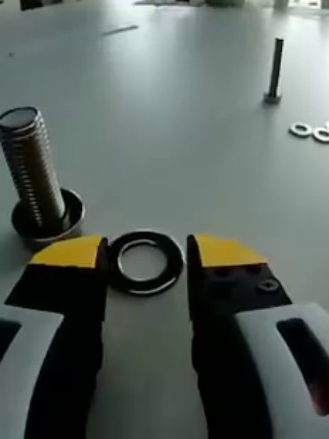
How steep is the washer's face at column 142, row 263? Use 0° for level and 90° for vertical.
1°.
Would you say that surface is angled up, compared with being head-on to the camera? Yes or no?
Yes.
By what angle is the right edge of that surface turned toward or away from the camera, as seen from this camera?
3° toward.
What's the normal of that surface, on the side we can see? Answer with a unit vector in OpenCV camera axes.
[0.00, -0.66, -0.75]
